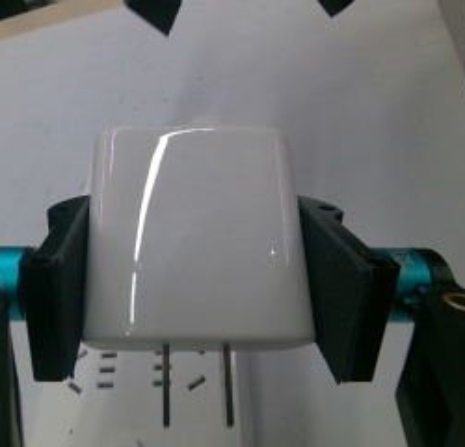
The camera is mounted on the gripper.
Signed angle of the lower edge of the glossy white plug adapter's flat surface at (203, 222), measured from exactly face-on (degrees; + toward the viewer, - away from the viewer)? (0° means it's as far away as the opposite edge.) 24
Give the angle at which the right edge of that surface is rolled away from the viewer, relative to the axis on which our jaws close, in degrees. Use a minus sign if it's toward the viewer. 2
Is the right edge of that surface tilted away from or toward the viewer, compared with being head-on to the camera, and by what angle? 9° away from the viewer
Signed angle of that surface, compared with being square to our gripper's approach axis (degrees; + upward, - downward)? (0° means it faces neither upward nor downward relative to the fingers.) 41
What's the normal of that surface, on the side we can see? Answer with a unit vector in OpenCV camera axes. [0.21, -0.40, -0.89]
